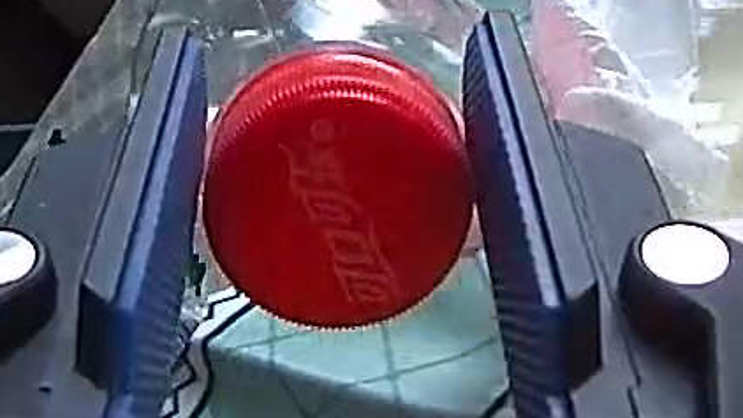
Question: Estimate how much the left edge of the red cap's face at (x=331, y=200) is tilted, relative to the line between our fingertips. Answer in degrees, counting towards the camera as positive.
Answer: -3

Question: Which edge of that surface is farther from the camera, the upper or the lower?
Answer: Lower.

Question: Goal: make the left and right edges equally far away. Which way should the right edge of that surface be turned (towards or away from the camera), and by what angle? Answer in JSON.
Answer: {"turn": "away", "degrees": 3}

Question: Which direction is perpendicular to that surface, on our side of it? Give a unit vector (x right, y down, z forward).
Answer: [-0.01, 0.46, -0.89]

